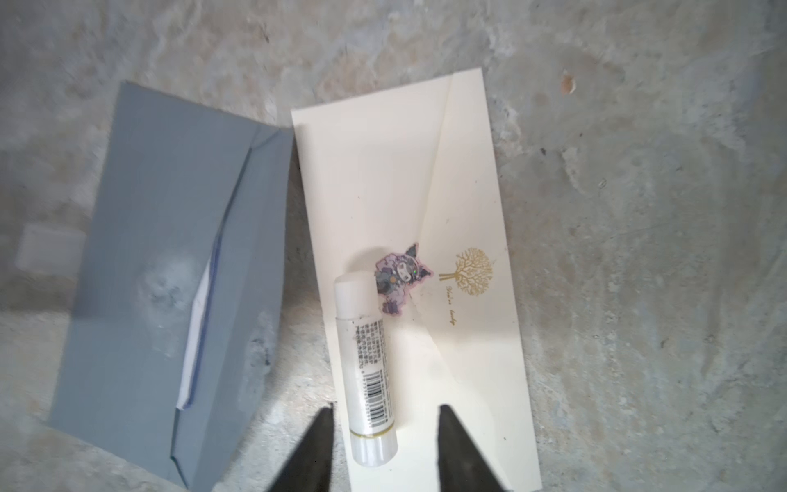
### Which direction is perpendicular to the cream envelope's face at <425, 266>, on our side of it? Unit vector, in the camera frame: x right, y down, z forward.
(-0.05, -0.03, -1.00)

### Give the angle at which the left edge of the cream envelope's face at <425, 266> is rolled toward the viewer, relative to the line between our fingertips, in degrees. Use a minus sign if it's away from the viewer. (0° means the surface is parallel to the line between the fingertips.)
-6

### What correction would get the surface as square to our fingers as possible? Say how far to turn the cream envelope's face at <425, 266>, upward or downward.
Turn it downward by 25 degrees

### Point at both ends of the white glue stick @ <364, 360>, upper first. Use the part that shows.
<353, 272> and <376, 466>

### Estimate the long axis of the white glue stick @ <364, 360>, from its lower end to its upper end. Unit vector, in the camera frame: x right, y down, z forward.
(-0.12, -0.99, -0.01)

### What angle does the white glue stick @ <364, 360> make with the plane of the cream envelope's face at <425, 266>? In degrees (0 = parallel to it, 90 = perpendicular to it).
2 degrees

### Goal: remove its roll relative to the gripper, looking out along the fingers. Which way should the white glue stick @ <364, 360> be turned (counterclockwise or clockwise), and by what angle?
Turn it clockwise by 7 degrees

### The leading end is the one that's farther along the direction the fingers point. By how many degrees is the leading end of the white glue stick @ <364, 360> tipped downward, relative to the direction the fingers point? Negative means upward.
-67

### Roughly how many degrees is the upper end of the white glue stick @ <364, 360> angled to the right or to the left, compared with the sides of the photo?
To the left by 7 degrees

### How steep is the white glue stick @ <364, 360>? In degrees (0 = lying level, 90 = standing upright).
2 degrees

